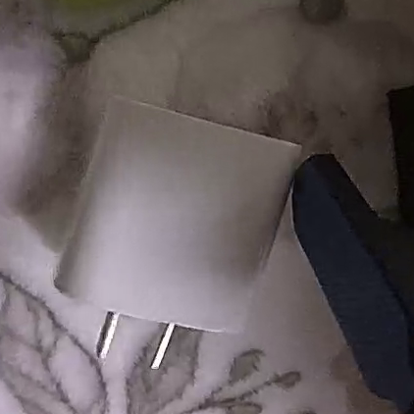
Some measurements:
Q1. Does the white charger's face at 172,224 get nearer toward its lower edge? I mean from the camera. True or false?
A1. false

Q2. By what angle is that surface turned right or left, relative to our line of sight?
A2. right by 10 deg

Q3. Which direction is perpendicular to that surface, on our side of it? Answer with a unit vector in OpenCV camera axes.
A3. x=0.22, y=0.20, z=-0.95

